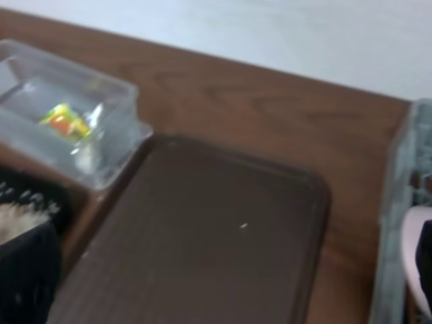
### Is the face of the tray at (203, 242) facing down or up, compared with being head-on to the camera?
up

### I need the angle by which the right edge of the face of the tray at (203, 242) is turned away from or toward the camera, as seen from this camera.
6° toward the camera

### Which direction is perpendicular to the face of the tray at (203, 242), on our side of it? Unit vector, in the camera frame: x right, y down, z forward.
x=-0.06, y=-0.60, z=-0.80

